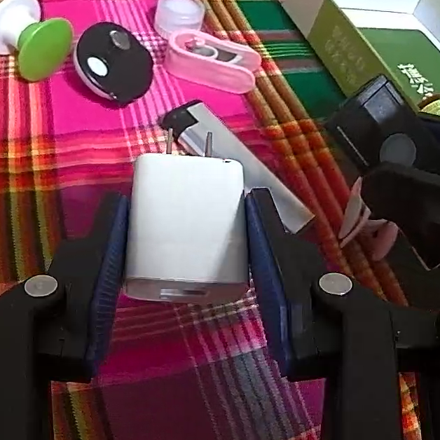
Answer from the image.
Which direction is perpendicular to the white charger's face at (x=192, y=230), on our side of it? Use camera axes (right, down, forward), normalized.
(0.20, -0.42, -0.88)
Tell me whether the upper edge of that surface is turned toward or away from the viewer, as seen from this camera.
Away from the viewer
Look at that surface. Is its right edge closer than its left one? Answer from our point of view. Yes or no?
No
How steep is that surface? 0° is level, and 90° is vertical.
5°
